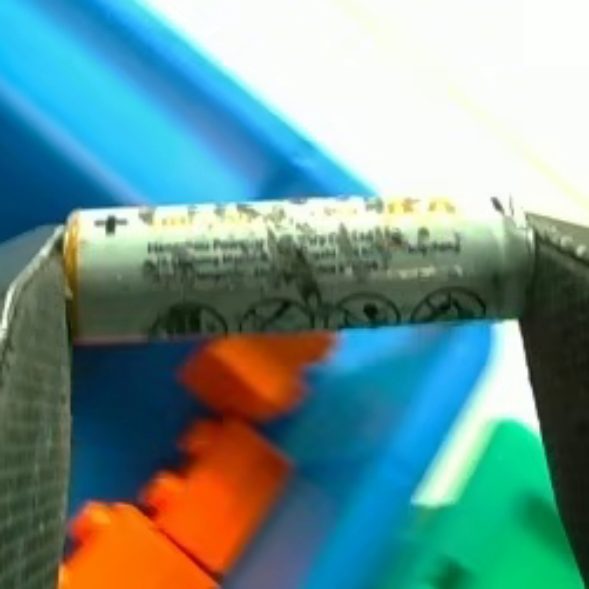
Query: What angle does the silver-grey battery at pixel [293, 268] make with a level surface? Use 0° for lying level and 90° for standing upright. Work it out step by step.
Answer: Ends: right [531, 259]; left [64, 276]
Axis, left to right (right, down, forward): x=1.00, y=-0.04, z=0.07
Up: x=0.37, y=-0.27, z=-0.89
Result: 18°.
